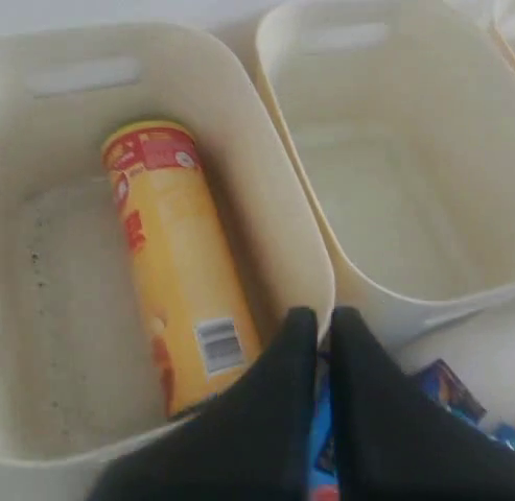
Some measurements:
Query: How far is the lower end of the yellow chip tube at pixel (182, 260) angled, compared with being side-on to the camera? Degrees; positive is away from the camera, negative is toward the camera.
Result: -32
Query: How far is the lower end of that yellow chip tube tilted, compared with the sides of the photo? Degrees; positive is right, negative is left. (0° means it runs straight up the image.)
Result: 15
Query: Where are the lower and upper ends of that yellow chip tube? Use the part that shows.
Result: (219, 398) and (143, 121)
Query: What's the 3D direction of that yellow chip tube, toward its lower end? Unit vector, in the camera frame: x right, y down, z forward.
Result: [0.30, 0.83, -0.47]
